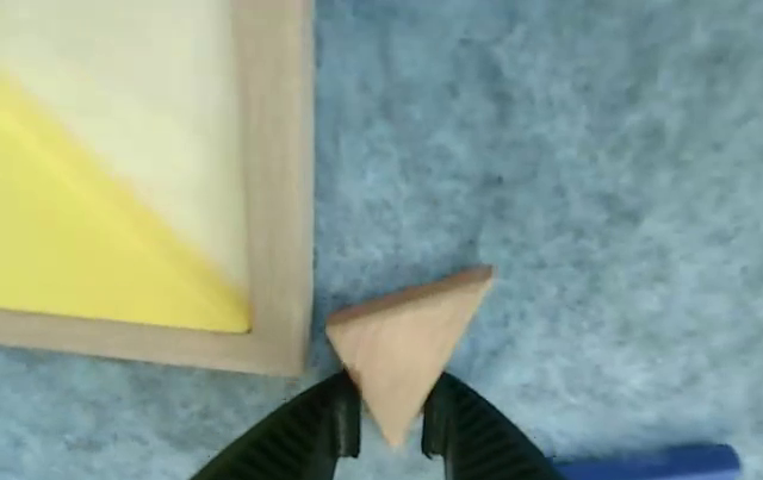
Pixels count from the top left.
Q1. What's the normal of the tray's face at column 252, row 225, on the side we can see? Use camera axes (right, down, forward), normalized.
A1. [-0.12, 0.38, -0.92]

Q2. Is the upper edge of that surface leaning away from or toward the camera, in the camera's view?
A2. toward

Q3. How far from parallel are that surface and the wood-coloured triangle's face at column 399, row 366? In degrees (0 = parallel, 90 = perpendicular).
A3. 2°

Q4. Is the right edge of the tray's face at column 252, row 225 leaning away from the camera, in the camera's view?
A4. no

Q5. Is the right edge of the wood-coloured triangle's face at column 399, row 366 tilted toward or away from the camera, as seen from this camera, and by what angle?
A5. 4° toward

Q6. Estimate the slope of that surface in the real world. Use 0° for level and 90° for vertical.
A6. 1°

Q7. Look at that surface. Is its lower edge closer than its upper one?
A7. no

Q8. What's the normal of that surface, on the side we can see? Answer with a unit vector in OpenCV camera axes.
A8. [-0.08, 0.40, -0.91]

